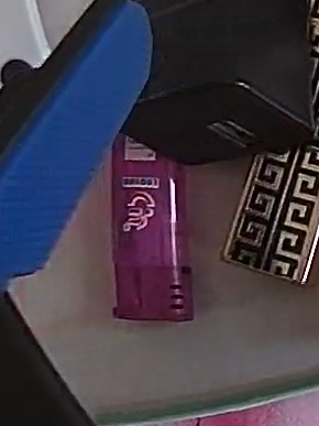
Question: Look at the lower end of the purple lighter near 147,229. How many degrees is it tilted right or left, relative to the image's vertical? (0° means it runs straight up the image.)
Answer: Right by 2°

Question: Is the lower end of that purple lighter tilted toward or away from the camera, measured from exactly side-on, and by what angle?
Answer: Toward by 4°

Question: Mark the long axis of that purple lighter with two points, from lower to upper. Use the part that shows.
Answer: 152,320 and 145,136

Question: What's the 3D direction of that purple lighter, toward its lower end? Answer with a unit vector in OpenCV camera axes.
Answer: [-0.02, 1.00, -0.10]

